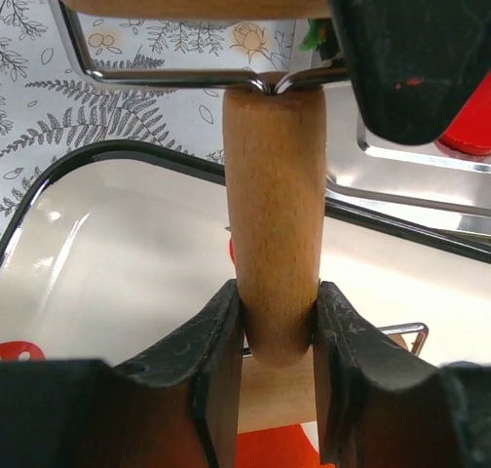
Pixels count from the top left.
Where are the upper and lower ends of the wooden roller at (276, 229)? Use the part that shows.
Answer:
(272, 89) and (280, 366)
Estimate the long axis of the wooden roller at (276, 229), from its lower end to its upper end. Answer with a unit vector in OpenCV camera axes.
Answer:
x=-0.06, y=-0.83, z=-0.55
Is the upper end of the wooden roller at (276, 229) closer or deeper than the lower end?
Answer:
closer
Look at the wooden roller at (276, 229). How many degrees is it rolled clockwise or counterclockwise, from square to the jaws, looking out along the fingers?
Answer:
0 deg
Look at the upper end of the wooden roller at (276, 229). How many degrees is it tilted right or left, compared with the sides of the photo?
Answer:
left by 1 deg
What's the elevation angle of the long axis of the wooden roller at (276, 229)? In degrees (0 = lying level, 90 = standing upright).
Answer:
51 deg
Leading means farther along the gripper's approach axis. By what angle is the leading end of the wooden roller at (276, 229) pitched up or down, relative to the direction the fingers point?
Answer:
up by 74 deg
